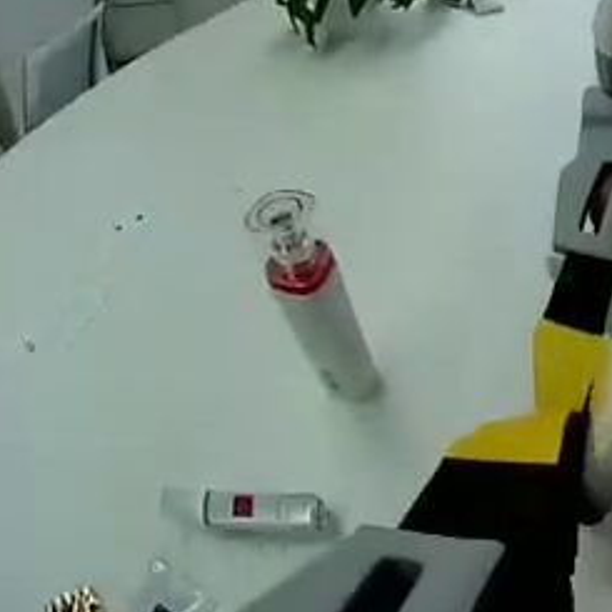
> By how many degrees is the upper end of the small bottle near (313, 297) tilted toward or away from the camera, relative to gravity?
5° away.
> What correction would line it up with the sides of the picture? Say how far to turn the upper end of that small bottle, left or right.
Turn it 23° right.
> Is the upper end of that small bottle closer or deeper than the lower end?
Closer.
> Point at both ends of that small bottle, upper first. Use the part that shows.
(273, 191) and (362, 399)
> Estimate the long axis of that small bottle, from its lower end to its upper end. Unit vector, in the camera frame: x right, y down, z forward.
x=-0.32, y=-0.72, z=-0.61
